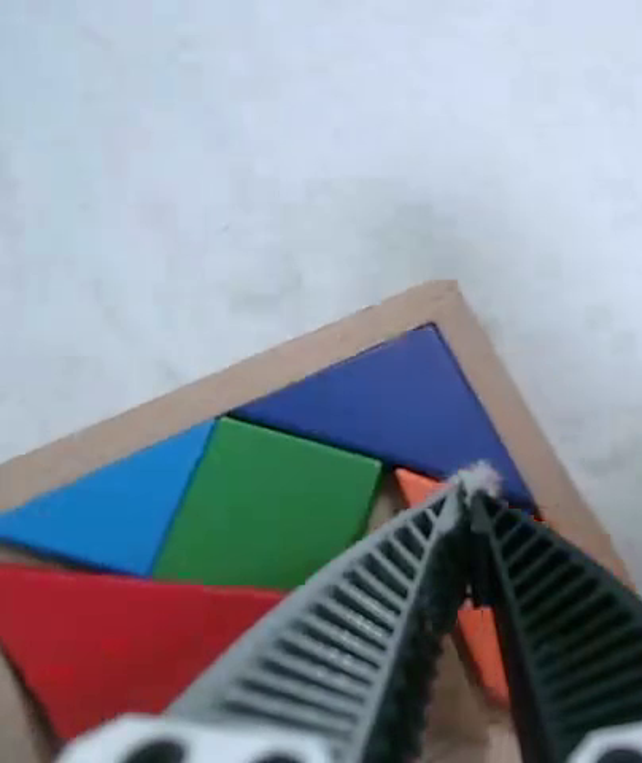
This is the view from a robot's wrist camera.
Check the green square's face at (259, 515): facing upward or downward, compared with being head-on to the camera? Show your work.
Normal (right, down, forward): (-0.09, -0.39, -0.92)
Result: up
